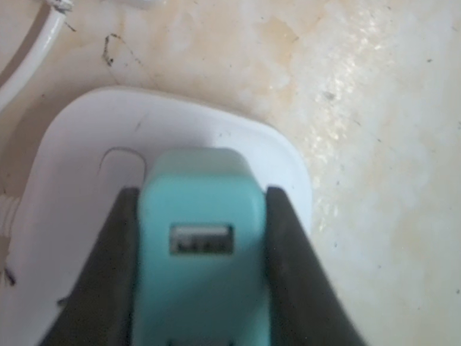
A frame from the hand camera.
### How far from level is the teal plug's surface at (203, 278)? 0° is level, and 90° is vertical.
3 deg

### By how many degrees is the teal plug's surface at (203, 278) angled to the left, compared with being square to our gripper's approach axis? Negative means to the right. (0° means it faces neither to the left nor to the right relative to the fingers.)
-3

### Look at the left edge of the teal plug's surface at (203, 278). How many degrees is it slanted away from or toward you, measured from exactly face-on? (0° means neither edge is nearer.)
toward me by 4 deg

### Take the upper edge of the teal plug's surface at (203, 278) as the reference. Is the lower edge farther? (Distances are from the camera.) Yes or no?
yes

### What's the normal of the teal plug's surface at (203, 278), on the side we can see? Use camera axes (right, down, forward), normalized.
x=0.12, y=0.25, z=-0.96

